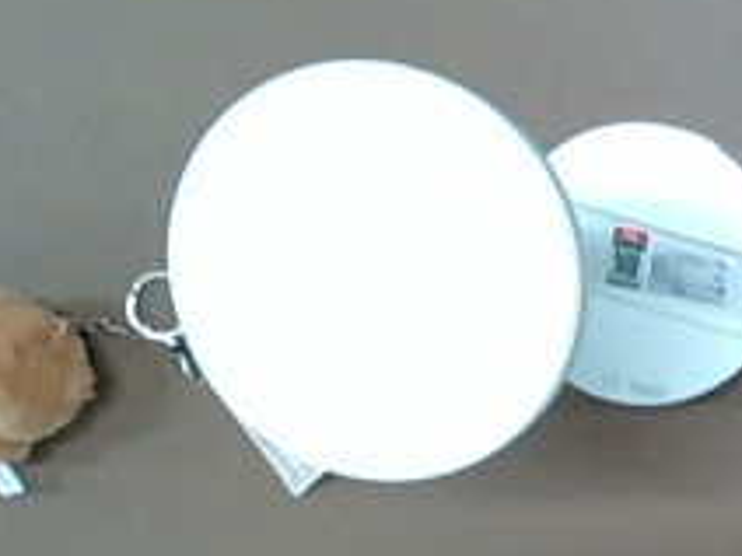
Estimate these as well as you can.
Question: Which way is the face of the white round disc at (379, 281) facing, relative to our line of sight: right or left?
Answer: Left.

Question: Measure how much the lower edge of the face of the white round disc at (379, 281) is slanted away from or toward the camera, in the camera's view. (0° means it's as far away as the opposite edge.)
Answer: Away from the camera by 4 degrees.

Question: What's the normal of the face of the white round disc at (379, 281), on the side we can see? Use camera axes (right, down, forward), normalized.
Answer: x=-0.42, y=0.05, z=-0.90

